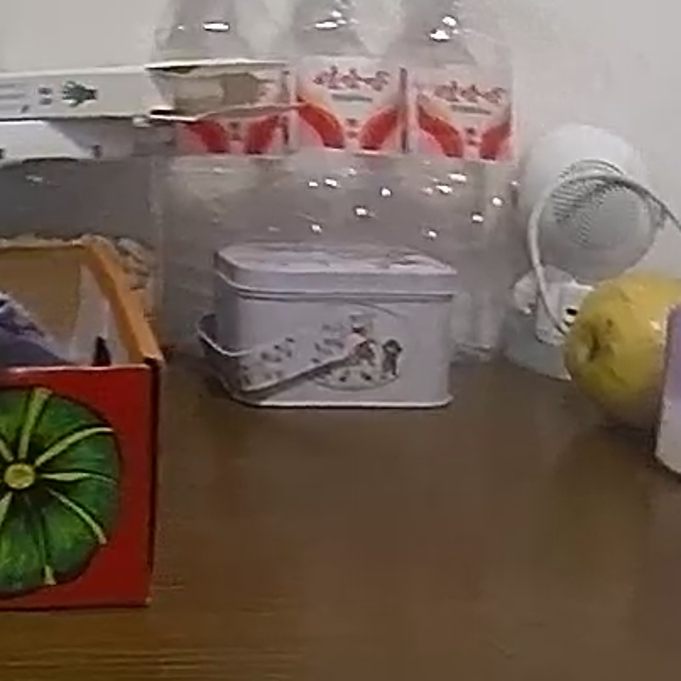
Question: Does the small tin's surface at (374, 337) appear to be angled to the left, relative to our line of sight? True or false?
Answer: false

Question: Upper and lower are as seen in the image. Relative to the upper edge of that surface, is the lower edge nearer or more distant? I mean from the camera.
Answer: more distant

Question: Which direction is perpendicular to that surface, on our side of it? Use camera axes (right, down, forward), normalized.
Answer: [0.30, 0.15, -0.94]

